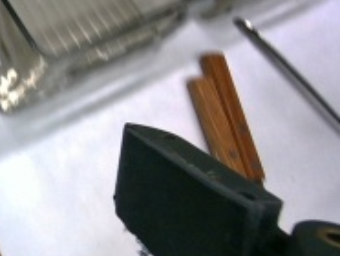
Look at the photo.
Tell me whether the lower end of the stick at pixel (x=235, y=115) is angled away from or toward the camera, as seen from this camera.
Toward the camera.

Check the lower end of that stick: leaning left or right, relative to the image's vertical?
Right.

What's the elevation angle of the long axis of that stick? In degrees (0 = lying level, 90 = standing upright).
2 degrees.

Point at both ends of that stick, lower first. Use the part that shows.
(x=259, y=182) and (x=212, y=52)

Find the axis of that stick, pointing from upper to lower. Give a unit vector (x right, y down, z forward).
x=0.24, y=0.93, z=-0.29

